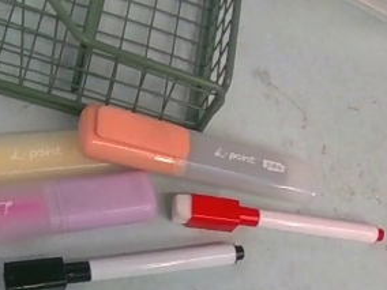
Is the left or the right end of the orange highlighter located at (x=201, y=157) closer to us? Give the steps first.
Ends: left (x=78, y=128); right (x=319, y=185)
Axis, right to left (right, down, forward): [-0.88, -0.21, -0.42]
Result: Left.
